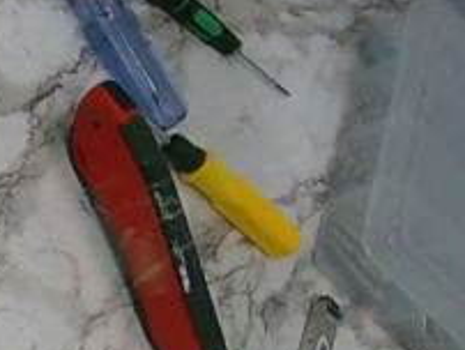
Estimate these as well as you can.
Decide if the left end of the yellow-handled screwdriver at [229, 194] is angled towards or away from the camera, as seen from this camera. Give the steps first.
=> Ends: left [168, 140]; right [293, 251]
Axis, right to left (right, down, forward): (-0.59, -0.58, -0.56)
Result: Towards the camera.
